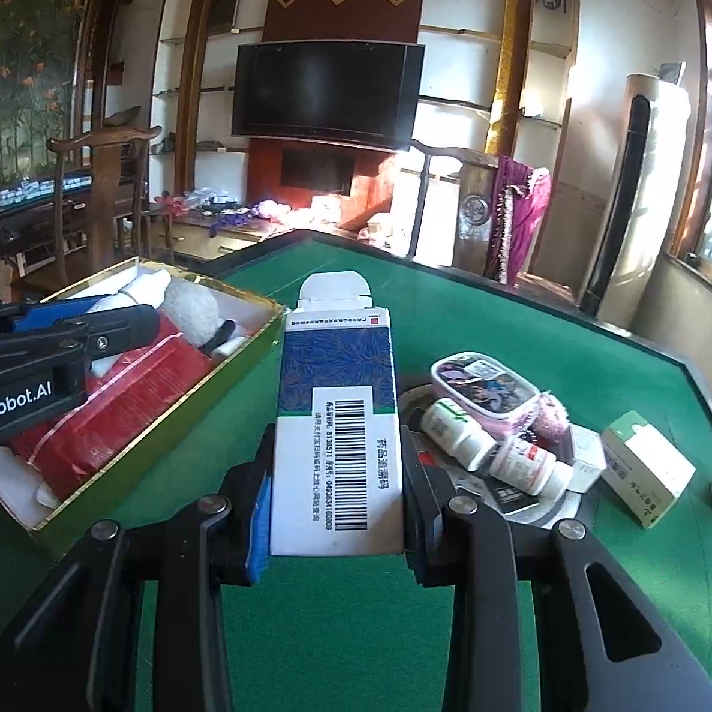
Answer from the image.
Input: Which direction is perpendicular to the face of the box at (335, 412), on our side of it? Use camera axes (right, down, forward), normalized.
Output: (-0.04, -0.56, -0.83)
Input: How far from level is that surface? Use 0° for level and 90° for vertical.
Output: 25 degrees
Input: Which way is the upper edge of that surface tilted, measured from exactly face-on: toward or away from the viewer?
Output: away
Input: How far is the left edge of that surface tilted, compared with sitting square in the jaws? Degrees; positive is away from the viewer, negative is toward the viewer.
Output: 5
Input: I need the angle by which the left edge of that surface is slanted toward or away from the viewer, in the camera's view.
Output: 5 degrees away
